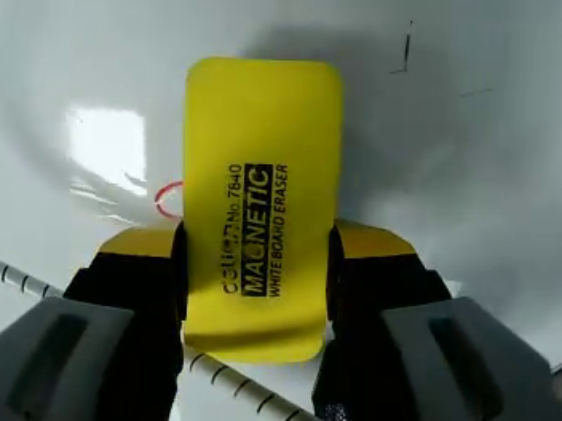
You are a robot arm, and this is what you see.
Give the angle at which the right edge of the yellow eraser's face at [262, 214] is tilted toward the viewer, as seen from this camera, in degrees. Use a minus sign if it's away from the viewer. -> -2
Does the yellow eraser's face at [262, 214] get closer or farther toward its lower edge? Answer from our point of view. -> Farther.
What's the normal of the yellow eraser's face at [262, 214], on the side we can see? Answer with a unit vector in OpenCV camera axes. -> x=0.08, y=0.28, z=-0.96
